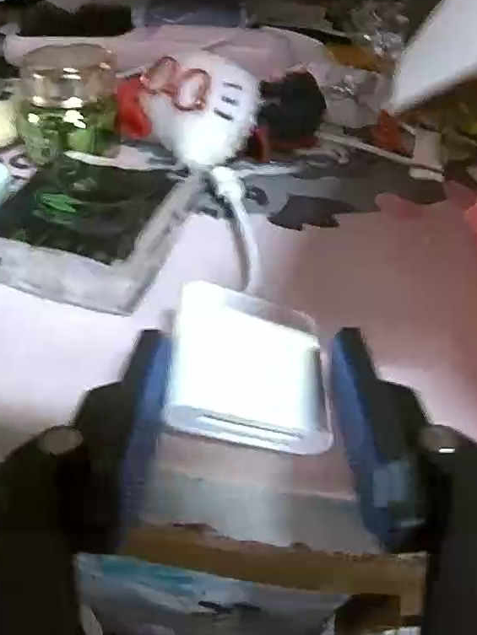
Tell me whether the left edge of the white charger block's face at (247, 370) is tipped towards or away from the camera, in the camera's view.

Towards

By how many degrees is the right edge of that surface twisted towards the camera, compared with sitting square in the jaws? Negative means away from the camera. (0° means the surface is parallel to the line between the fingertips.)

-16

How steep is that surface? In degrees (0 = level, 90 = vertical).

11 deg

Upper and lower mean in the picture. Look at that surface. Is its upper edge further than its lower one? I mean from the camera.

Yes

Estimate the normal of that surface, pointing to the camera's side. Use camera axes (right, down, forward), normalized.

x=0.26, y=-0.65, z=-0.71

